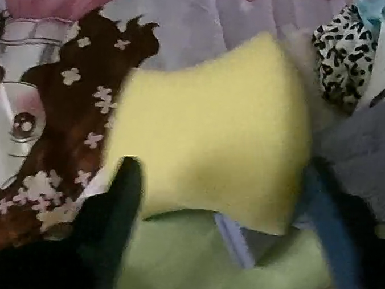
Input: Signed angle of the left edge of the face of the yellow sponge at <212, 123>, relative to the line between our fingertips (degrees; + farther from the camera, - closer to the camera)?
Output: 33
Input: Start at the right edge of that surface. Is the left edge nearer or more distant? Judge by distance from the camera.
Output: More distant
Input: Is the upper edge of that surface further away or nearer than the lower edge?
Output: Further away
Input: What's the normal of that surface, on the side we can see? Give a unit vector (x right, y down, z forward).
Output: x=-0.59, y=-0.25, z=-0.77
